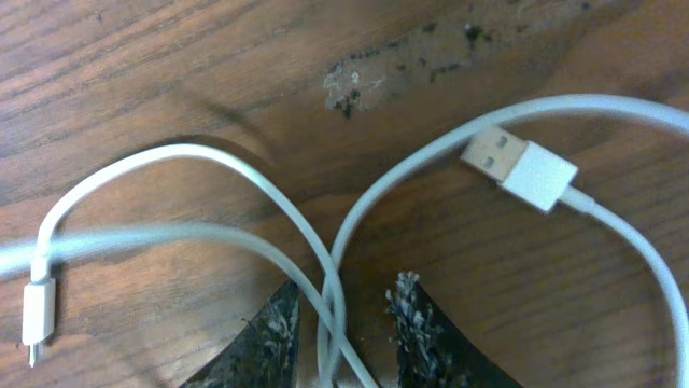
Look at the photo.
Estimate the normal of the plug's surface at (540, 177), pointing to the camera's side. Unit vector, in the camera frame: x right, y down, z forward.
x=-0.15, y=0.01, z=-0.99

